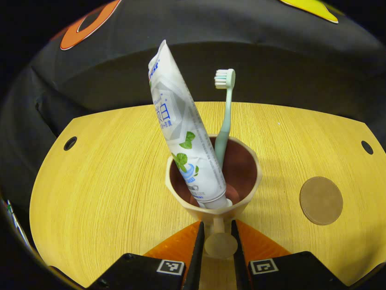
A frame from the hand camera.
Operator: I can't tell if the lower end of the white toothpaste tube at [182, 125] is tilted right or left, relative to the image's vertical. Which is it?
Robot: right
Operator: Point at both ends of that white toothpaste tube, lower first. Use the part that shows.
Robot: [217, 210] and [157, 41]
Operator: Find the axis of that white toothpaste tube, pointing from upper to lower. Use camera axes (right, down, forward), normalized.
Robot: x=0.32, y=0.94, z=0.14
